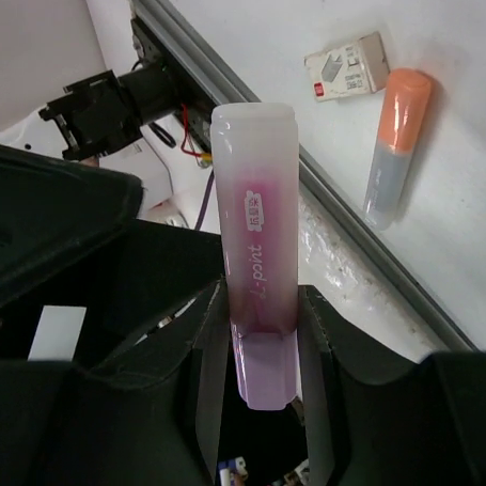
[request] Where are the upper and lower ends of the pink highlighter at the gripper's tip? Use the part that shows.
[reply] (258, 103) and (267, 410)
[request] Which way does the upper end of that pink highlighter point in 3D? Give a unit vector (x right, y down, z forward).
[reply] (-0.05, -0.86, -0.51)
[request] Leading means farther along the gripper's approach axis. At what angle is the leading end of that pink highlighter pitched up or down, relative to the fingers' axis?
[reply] 70° up
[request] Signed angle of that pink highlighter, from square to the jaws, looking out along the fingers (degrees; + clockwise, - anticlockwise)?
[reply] 0
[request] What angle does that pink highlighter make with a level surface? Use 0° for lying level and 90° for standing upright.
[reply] 13°
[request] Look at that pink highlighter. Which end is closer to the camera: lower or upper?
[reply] upper
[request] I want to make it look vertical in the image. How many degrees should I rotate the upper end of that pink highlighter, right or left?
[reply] turn it 2° right
